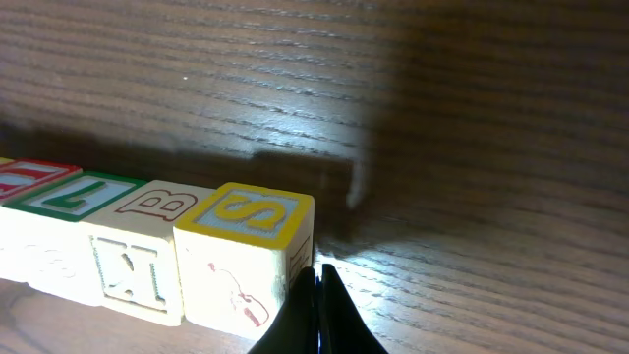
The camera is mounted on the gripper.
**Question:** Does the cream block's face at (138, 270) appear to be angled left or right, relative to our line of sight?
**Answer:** left

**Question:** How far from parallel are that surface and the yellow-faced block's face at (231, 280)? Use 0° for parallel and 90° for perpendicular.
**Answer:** 1 degree

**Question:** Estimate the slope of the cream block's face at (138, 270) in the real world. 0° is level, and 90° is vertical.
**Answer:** 2 degrees

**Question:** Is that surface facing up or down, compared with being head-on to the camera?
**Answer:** down

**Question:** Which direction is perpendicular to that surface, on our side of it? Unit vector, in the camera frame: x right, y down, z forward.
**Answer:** (-0.23, 0.34, -0.91)

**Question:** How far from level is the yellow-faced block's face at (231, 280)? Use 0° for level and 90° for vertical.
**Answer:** 0 degrees

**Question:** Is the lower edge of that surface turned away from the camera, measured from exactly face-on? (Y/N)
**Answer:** Y

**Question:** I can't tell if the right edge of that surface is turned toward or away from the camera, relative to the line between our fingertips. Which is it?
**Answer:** toward

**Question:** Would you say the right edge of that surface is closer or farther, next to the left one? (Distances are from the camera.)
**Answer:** closer

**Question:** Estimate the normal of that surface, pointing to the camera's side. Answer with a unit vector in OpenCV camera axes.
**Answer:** (-0.24, 0.36, -0.90)

